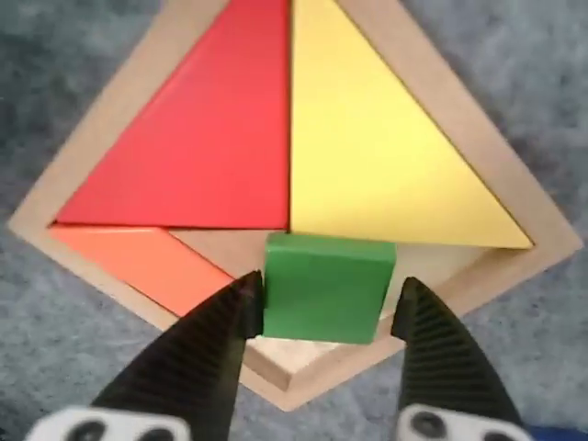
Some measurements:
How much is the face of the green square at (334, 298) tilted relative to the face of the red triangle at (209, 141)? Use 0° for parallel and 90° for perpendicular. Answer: 3 degrees
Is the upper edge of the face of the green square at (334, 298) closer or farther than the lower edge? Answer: Closer
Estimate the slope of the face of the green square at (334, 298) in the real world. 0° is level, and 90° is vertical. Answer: 2 degrees
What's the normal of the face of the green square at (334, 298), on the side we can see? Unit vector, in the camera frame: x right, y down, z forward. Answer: (-0.03, 0.54, -0.84)
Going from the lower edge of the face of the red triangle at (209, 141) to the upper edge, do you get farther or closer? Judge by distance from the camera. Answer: Closer
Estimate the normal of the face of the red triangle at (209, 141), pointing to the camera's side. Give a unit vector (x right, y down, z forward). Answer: (-0.06, 0.50, -0.86)
